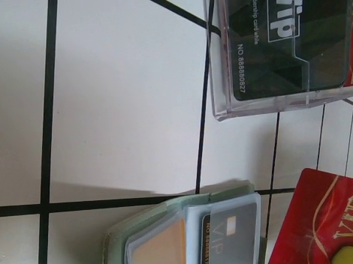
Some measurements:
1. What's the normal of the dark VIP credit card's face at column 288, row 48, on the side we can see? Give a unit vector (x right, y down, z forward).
x=-0.33, y=0.11, z=-0.94
